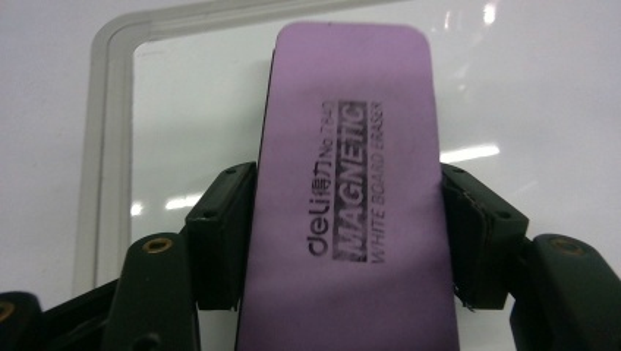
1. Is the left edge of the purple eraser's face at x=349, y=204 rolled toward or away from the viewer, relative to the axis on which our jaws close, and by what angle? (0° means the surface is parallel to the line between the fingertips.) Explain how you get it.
Normal (right, down, forward): x=-0.01, y=-0.31, z=-0.95
Line between the fingertips: x=1.00, y=0.00, z=0.00
Result: 0°
